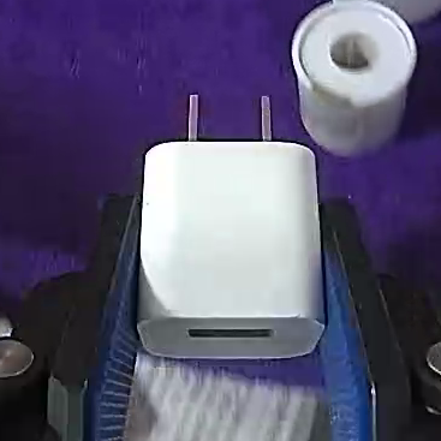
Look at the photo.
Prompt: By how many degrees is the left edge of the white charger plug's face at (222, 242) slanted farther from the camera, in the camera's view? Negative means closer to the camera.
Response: 2

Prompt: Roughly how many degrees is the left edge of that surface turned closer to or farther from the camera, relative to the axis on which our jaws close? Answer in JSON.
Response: {"direction": "farther", "degrees": 2}

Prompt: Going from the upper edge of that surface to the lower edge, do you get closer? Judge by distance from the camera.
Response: yes

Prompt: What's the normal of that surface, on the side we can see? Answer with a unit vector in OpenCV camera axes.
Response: x=-0.04, y=-0.30, z=-0.95

